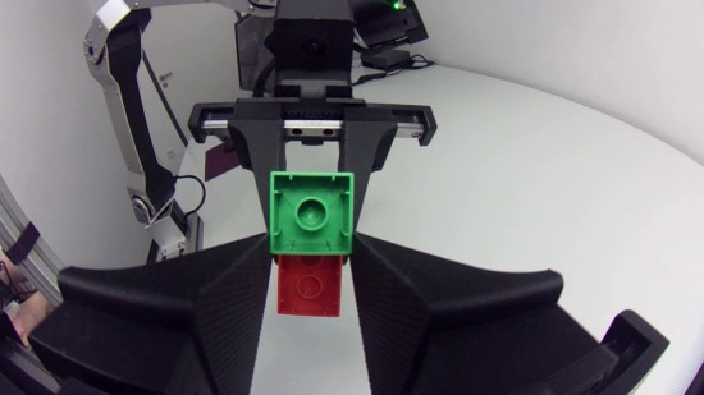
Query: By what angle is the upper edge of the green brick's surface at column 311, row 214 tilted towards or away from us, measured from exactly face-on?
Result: 5 degrees towards
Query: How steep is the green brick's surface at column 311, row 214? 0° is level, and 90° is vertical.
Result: 58 degrees
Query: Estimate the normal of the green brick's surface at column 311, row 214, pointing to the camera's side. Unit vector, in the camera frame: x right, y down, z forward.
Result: [0.15, 0.03, -0.99]
